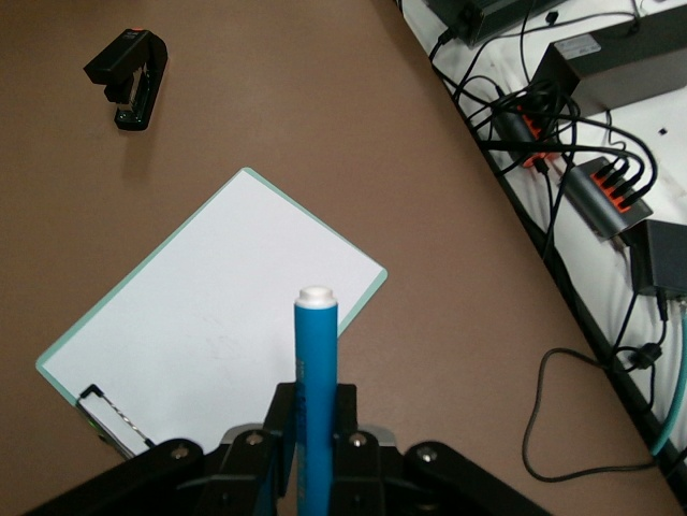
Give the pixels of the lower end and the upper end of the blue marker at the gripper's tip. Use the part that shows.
(312, 515) and (319, 286)
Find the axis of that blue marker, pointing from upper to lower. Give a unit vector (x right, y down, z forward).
x=-0.03, y=1.00, z=0.03
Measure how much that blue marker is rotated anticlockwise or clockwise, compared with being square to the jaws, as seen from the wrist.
clockwise by 3°
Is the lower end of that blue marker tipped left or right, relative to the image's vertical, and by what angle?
left by 2°
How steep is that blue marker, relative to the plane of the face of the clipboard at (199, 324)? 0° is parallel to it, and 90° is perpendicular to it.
24°
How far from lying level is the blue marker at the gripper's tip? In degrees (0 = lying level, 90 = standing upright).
24°
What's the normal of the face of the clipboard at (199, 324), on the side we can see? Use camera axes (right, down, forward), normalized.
x=0.03, y=-0.38, z=-0.92
